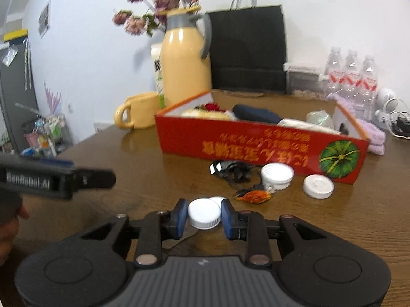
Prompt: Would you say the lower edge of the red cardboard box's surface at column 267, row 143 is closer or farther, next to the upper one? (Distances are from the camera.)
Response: Farther

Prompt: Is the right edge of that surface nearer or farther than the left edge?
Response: Nearer

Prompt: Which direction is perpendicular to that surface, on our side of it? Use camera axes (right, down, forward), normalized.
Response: [-0.41, 0.49, -0.77]

